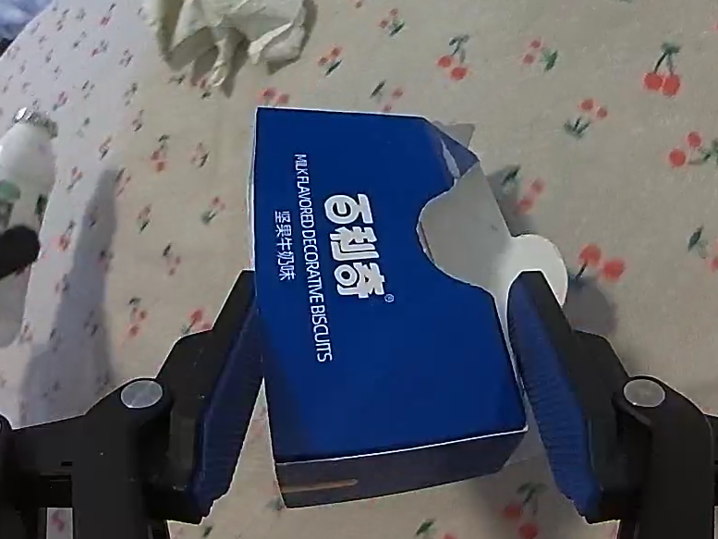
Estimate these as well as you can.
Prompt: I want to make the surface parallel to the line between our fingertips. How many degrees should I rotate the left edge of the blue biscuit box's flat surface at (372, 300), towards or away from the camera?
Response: turn it 8° away from the camera

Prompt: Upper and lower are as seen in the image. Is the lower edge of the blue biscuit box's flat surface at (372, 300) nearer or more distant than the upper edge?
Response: nearer

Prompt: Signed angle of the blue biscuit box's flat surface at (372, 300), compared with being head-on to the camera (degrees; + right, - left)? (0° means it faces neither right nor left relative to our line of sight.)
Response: 8

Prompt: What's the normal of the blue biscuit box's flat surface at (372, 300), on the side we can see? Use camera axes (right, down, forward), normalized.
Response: [0.10, -0.51, -0.85]

